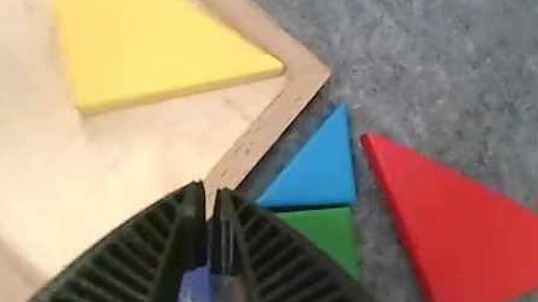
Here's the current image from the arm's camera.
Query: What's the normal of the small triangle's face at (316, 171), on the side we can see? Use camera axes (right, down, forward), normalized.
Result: [0.21, -0.19, -0.96]
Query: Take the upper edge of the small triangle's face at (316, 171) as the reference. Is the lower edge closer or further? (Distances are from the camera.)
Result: Closer.
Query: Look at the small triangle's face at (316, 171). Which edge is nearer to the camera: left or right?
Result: The left edge.
